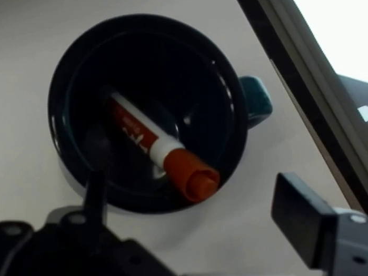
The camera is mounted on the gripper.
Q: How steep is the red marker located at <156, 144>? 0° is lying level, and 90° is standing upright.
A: 47 degrees
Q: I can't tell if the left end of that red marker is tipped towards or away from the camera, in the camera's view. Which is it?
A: away from the camera
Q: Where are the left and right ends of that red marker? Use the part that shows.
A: <103, 94> and <210, 196>
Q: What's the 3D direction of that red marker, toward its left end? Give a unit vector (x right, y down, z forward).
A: x=-0.53, y=-0.44, z=0.73
